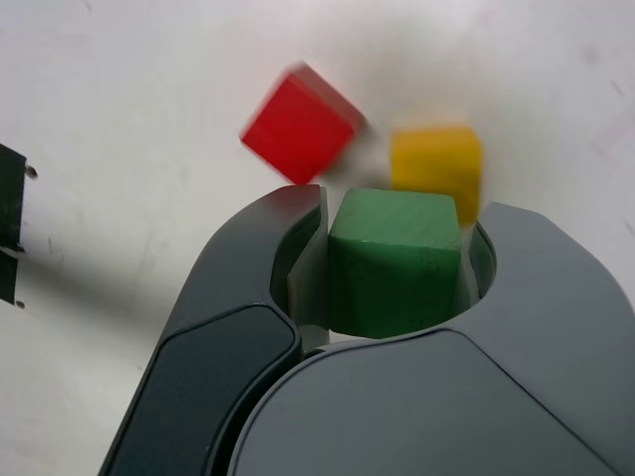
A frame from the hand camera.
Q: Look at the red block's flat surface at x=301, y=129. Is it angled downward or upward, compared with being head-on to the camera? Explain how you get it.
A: Normal (right, down, forward): x=-0.18, y=0.48, z=-0.85
Result: Down
